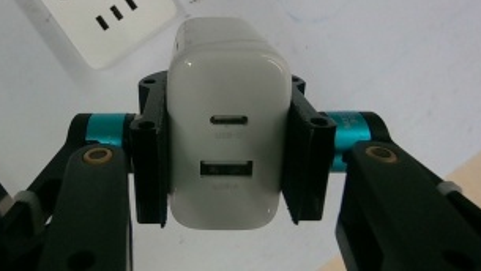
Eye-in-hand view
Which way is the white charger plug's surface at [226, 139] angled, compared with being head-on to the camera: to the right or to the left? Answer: to the right
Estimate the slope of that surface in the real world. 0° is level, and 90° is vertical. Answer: 15 deg
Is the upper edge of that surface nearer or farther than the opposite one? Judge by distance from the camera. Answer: nearer
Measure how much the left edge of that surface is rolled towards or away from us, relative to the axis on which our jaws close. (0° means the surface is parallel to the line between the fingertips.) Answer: towards us by 1 deg
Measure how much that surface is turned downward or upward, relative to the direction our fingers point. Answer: 0 deg
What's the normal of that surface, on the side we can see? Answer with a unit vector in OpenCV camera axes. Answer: x=0.17, y=0.44, z=-0.88
